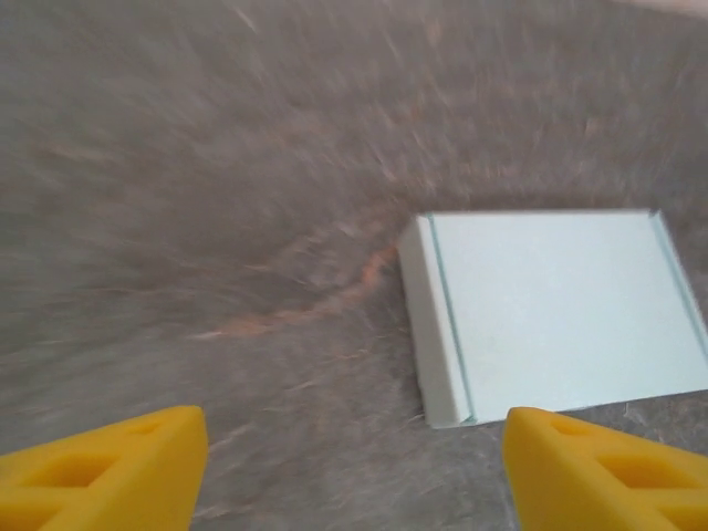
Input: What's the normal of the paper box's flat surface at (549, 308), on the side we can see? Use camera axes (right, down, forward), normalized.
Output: [0.22, -0.34, -0.91]
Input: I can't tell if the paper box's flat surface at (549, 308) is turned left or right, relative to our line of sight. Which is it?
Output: right
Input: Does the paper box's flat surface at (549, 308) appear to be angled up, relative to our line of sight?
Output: yes
